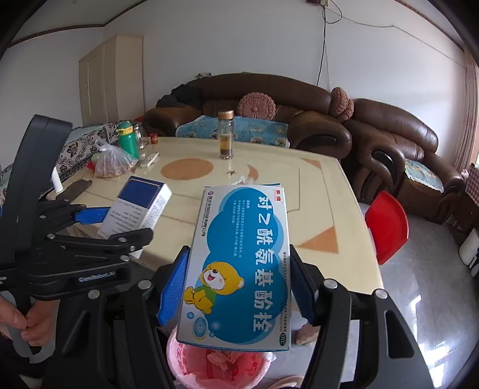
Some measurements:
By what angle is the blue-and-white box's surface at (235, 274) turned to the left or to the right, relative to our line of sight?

Left by 4 degrees

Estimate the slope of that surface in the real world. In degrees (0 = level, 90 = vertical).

19 degrees

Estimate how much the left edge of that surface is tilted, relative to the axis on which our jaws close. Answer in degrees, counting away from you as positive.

4

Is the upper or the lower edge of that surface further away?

Upper

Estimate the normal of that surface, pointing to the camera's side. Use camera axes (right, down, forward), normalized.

x=-0.06, y=-0.63, z=-0.78

